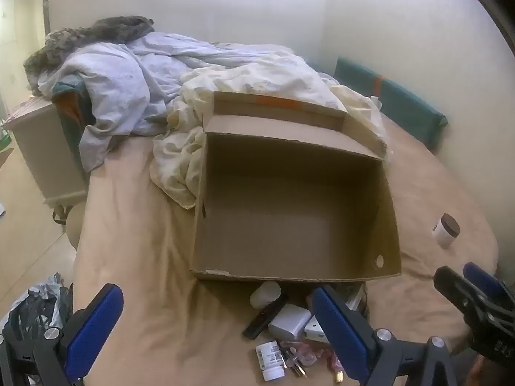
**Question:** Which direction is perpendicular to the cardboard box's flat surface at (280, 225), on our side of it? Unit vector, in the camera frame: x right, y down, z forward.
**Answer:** (0.16, -0.44, -0.88)

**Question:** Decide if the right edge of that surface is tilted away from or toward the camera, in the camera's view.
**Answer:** away

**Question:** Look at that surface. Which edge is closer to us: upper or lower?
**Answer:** lower

